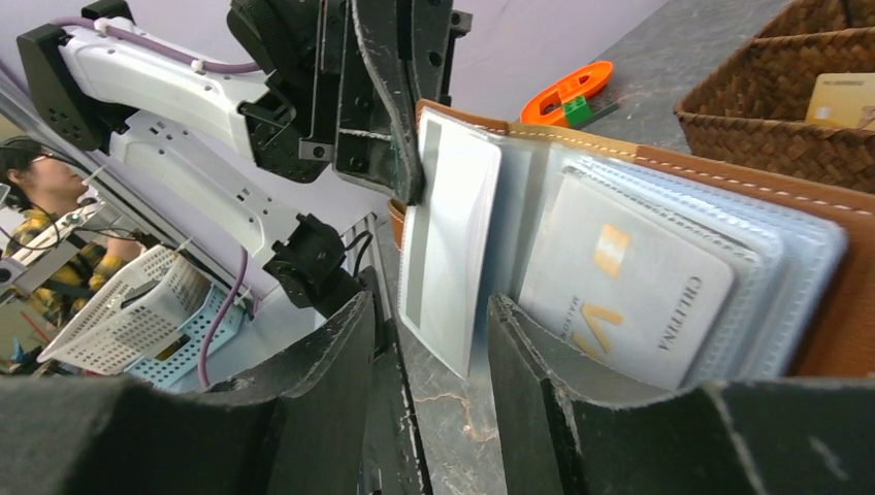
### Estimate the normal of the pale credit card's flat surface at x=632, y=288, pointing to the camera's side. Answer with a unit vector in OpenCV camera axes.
(-0.80, 0.04, -0.59)

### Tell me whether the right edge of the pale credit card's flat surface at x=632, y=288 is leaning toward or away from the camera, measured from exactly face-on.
Toward

